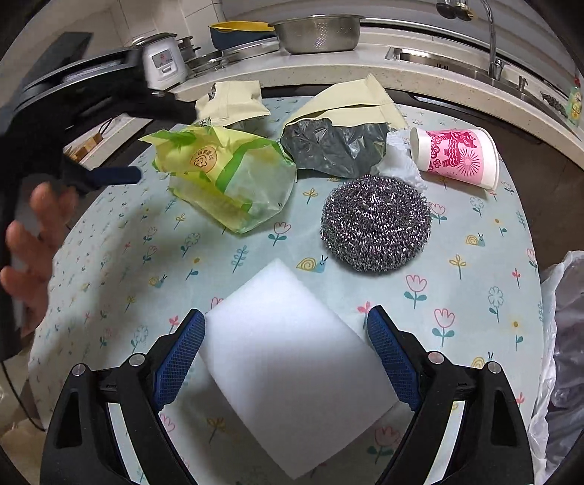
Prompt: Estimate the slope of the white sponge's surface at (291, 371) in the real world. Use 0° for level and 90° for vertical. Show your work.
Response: Normal (right, down, forward): x=-0.11, y=-0.62, z=-0.77
Up: x=-0.18, y=-0.61, z=-0.77
Result: 4 degrees

